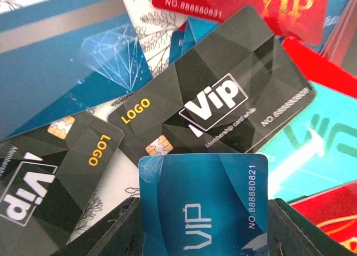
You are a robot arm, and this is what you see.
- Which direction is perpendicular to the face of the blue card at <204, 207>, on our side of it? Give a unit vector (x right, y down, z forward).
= [-0.13, 0.02, -0.99]
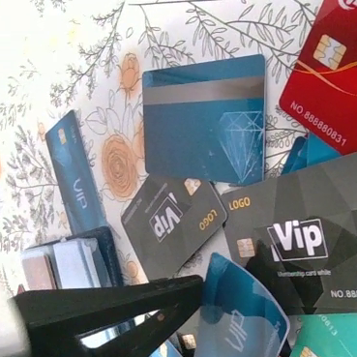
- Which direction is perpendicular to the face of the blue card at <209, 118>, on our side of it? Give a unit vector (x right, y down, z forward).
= [-0.78, 0.07, -0.62]
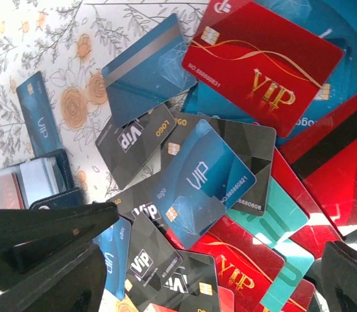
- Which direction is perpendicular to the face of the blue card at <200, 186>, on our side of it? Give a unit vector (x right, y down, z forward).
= [-0.66, 0.15, -0.73]
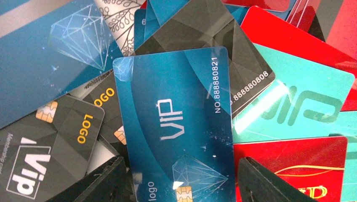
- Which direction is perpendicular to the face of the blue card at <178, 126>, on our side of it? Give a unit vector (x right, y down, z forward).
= [0.00, 0.17, -0.98]
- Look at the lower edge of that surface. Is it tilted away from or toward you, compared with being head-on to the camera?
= away
